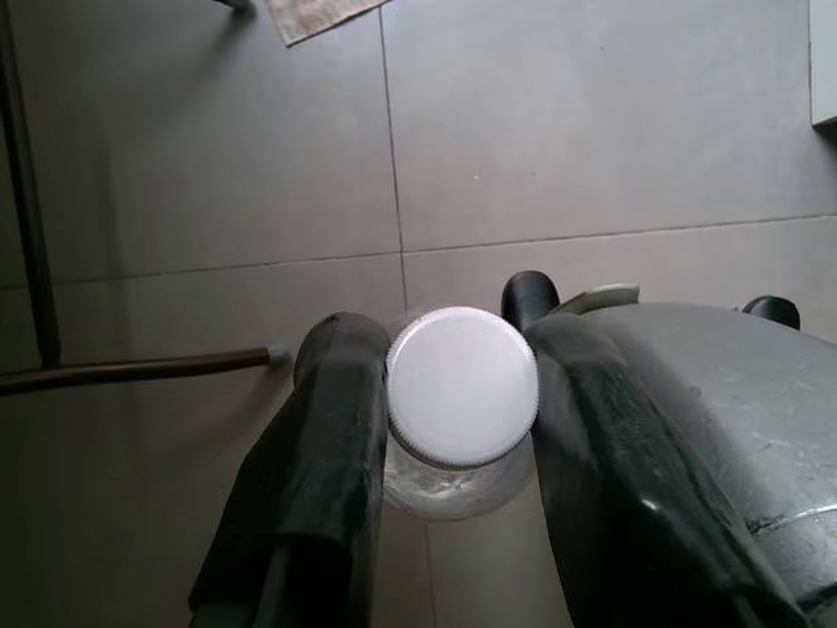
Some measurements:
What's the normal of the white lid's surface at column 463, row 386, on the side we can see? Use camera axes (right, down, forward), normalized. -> [0.00, -0.30, -0.95]
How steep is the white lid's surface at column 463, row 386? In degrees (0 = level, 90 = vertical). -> 23 degrees.
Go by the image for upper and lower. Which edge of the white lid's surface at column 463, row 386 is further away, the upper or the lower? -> The upper edge.
